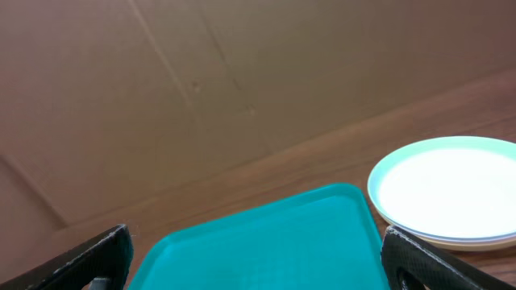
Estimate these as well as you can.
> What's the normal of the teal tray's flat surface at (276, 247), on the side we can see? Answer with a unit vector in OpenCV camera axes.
[-0.45, -0.81, -0.38]
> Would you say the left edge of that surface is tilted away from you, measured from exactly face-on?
Yes.
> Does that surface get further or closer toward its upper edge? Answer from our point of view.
Further.
